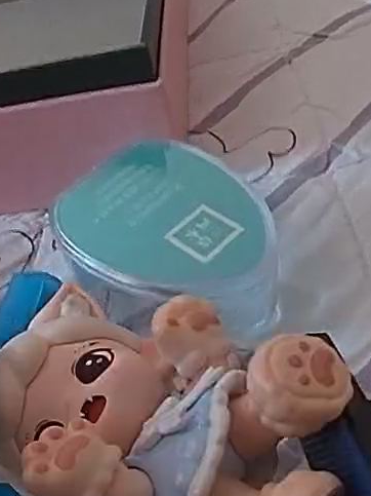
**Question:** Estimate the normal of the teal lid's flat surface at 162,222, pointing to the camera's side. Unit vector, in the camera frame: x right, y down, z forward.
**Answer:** (-0.17, -0.66, -0.73)

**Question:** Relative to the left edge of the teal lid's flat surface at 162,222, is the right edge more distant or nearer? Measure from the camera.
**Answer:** nearer

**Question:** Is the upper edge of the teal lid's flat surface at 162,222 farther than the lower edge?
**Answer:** yes

